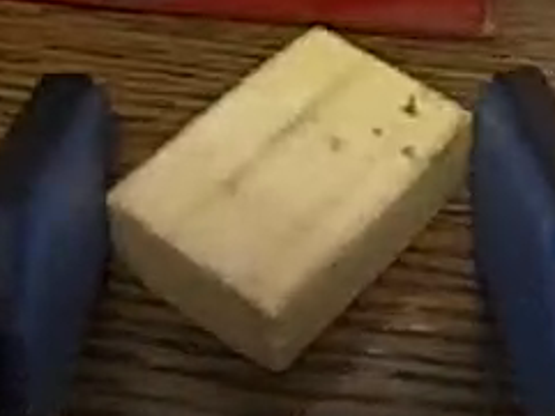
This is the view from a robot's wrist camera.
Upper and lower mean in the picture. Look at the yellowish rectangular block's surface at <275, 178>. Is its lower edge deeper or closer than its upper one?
closer
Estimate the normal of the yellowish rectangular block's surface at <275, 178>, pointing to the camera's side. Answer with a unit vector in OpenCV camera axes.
[0.00, -0.51, -0.86]
